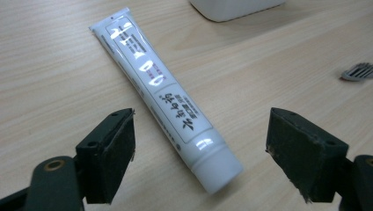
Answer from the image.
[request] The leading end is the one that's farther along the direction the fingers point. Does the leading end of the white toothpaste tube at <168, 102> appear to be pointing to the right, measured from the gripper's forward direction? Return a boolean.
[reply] false
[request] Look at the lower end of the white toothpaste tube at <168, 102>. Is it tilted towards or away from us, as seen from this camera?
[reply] towards us
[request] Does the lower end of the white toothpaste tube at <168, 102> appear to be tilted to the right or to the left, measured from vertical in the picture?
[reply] to the right
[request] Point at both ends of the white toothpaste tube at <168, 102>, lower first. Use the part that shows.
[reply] <226, 183> and <106, 16>
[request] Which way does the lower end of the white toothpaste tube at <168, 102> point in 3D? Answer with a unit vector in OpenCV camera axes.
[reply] (0.54, 0.70, -0.46)
